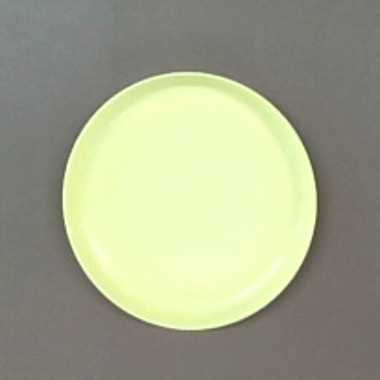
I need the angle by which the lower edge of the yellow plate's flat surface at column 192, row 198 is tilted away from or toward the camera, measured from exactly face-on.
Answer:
Away by 5°
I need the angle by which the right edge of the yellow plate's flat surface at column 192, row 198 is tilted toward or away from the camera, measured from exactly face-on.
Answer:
Toward by 5°
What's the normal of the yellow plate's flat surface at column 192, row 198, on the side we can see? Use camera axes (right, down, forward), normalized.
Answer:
[-0.09, 0.08, -0.99]
